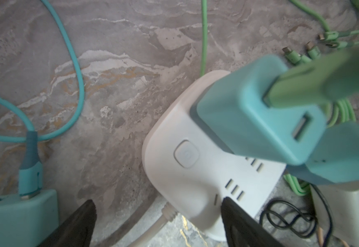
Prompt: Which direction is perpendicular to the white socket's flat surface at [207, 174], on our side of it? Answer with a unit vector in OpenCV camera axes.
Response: x=0.35, y=-0.06, z=-0.94

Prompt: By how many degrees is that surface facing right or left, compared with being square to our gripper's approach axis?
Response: 12° right

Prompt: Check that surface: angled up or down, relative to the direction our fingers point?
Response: Up

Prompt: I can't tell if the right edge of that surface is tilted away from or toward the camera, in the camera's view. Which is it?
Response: Away from the camera

